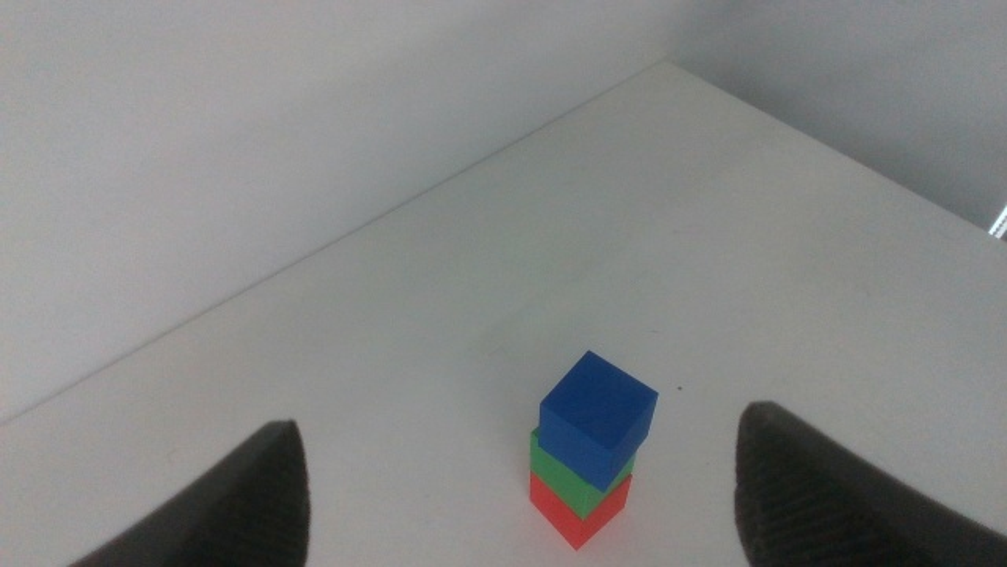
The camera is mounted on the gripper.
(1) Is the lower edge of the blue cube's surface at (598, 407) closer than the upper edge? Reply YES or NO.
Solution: YES
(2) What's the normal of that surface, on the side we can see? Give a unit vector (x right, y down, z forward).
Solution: [-0.10, -0.63, -0.77]
